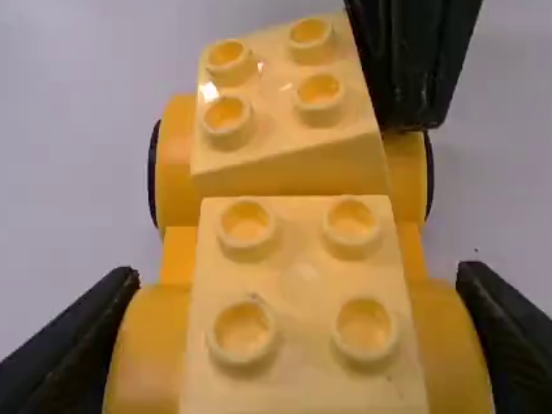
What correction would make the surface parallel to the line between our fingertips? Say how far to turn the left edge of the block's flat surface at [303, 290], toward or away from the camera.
Turn it toward the camera by 3°
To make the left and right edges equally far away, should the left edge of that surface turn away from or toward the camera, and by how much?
Turn it toward the camera by 4°
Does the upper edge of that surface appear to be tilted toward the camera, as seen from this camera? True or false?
False
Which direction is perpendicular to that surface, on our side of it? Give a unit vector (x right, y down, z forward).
[-0.11, -0.57, -0.81]
